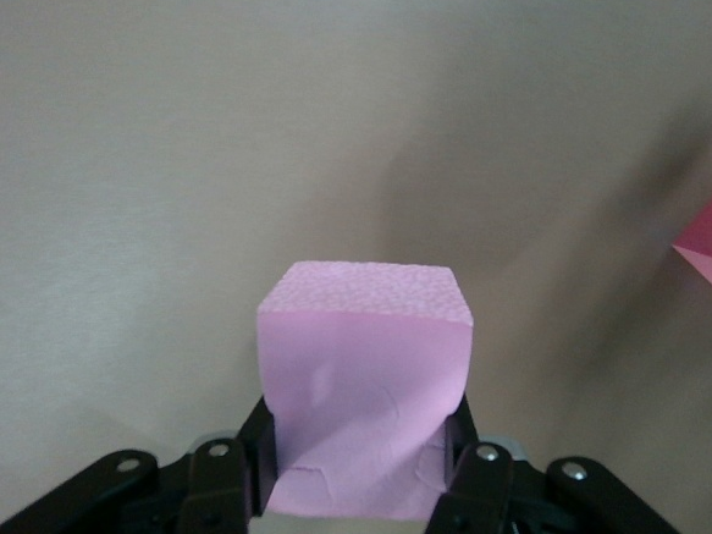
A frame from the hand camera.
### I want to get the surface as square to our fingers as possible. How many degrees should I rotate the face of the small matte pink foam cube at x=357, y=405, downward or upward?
Turn it 7° up.

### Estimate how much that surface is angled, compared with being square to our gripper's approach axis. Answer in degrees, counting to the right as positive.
0

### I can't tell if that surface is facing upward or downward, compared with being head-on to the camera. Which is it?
Down.

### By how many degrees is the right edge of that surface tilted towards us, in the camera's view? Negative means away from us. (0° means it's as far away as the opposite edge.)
5

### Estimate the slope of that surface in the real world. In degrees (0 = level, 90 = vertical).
8°.

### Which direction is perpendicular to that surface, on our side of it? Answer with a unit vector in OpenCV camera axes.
[-0.08, 0.25, -0.97]

